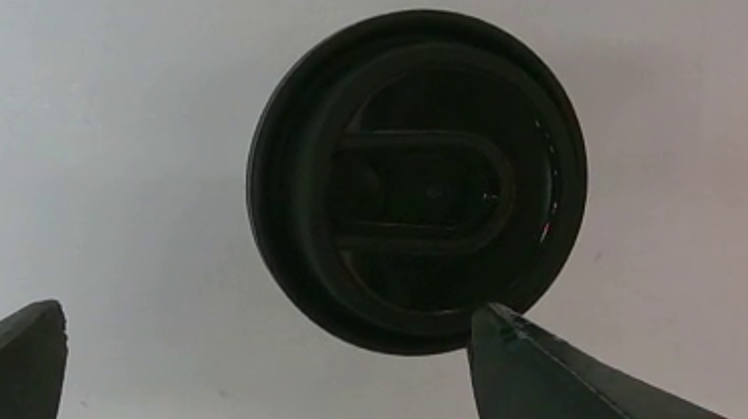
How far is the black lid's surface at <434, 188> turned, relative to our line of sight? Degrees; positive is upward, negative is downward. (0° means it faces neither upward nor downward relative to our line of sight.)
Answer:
-6
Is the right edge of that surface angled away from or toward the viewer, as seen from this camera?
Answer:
Away
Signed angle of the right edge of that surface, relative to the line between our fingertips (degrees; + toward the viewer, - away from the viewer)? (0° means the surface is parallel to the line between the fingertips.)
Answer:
-8
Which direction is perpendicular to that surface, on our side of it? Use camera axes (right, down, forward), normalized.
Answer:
[0.26, 0.12, -0.96]
